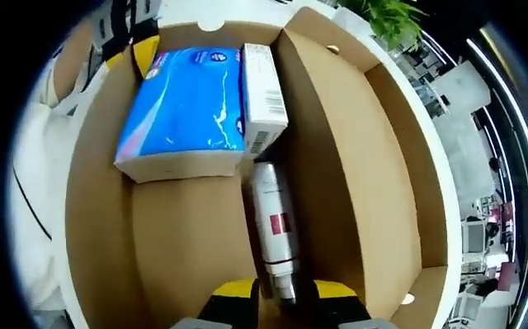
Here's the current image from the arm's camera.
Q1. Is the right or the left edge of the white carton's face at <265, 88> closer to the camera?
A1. Left.

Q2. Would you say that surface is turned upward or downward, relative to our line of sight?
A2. Up.

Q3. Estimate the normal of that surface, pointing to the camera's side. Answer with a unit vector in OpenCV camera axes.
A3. (0.20, -0.39, -0.90)

